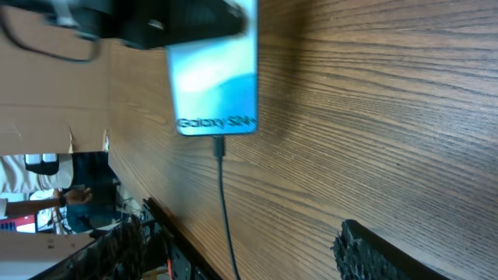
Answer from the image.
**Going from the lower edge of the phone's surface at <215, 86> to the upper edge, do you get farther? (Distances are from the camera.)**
Nope.

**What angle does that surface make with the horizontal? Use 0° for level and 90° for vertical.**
49°.

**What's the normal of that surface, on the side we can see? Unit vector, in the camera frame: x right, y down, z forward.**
(-0.02, 0.37, -0.93)

